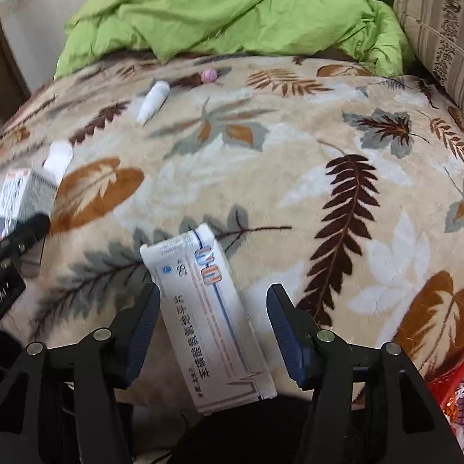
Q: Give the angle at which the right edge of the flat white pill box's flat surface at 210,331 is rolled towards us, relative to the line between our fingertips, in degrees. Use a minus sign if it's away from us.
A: 5
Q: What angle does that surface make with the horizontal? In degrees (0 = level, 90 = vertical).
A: 14 deg
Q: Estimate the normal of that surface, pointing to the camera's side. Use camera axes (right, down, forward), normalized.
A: [0.00, -0.35, -0.94]
